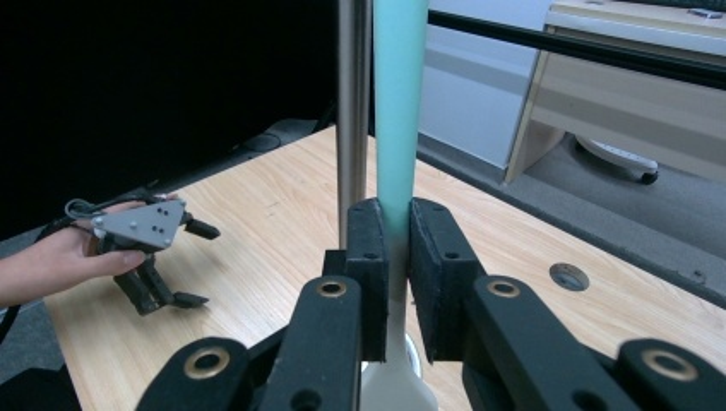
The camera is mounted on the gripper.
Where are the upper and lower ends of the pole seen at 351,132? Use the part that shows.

357,0 and 347,249

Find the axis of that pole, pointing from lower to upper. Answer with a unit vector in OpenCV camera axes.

(0.05, -0.77, -0.64)

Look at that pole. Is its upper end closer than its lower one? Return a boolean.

True

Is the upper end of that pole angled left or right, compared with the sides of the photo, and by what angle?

Right by 2°

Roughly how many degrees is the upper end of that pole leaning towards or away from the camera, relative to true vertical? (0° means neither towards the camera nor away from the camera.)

Towards the camera by 1°

